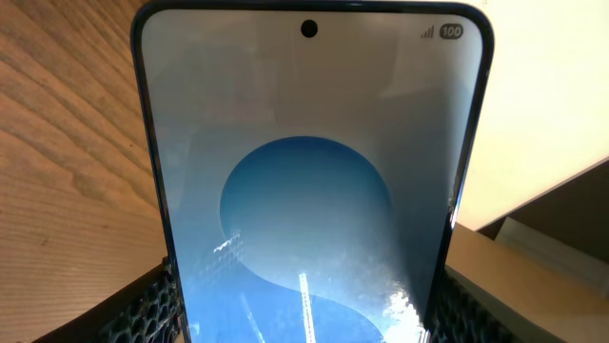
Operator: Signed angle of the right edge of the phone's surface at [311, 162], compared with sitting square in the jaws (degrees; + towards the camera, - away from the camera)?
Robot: 3
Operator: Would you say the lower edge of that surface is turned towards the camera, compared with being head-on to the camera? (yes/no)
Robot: no
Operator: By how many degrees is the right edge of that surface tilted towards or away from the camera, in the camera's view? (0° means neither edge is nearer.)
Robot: towards by 2 degrees
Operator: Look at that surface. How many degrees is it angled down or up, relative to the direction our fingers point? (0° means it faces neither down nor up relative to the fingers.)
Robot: up by 4 degrees
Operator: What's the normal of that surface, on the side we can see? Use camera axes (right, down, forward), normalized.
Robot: [-0.06, 0.37, -0.93]
